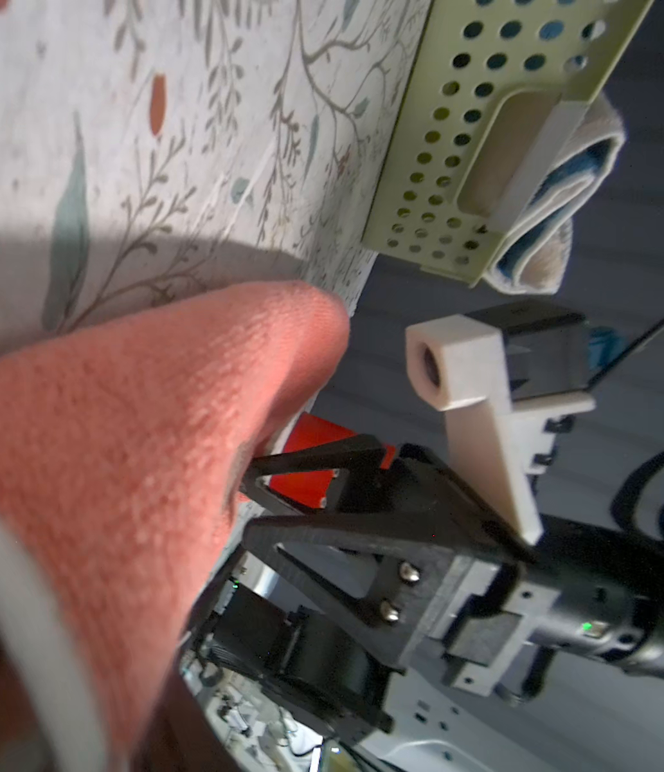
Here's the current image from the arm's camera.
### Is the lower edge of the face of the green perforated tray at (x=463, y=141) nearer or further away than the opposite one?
further away

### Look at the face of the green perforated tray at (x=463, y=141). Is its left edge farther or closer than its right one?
farther

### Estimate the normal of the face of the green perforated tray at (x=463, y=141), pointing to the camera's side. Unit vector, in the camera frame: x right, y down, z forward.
[-0.46, 0.73, -0.50]

